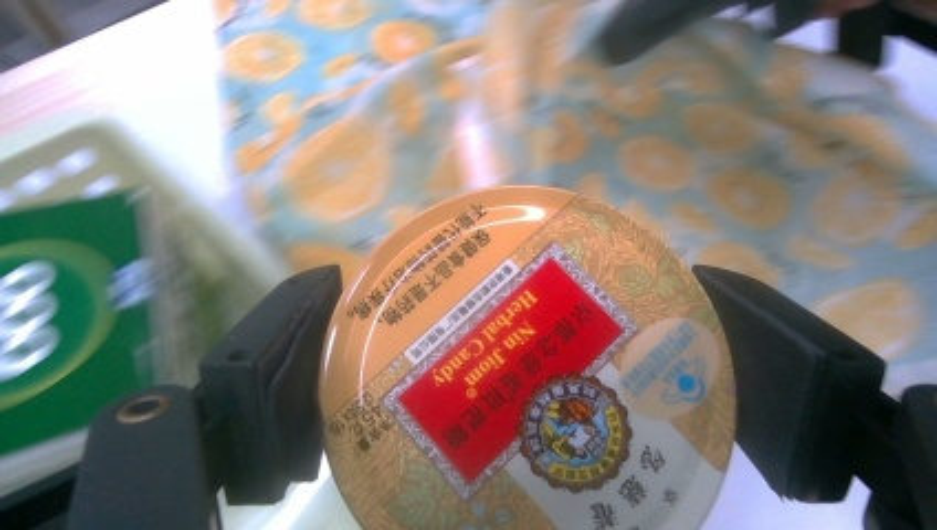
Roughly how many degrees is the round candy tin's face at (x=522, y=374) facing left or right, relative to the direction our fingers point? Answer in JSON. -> {"direction": "right", "degrees": 2}
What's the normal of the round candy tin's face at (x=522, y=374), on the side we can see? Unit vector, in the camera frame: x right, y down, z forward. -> [0.02, -0.18, -0.98]
